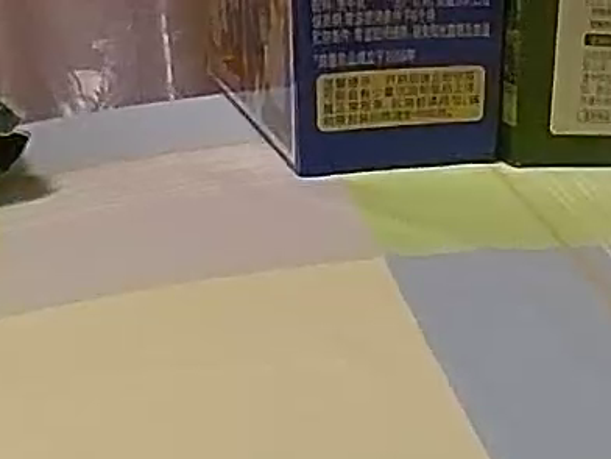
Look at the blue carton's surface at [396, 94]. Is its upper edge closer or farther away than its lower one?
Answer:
Closer
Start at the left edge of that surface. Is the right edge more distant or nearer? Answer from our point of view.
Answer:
More distant
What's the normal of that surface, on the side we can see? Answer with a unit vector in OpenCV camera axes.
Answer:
[0.25, 0.32, -0.92]
